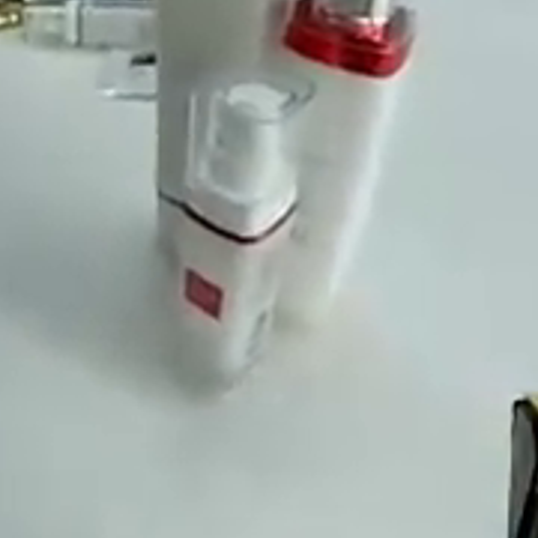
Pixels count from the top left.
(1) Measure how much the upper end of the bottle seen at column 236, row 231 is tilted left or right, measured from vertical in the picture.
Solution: 7 degrees right
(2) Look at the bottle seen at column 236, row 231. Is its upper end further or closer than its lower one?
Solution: Closer
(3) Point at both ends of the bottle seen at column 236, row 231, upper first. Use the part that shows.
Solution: column 253, row 79 and column 215, row 383
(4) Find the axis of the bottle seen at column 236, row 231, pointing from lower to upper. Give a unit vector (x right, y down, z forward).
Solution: [0.13, -0.75, -0.65]
